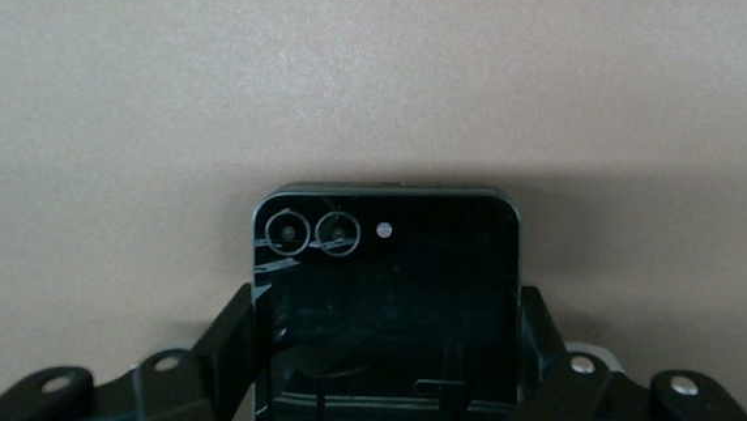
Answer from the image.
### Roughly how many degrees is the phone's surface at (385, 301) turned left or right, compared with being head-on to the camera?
3 deg left

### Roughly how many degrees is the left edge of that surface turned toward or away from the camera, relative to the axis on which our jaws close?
2 deg toward

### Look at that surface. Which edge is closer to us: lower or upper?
Upper

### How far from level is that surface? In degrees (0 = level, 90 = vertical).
1 deg

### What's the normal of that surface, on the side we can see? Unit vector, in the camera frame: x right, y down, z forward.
[-0.07, 0.19, -0.98]

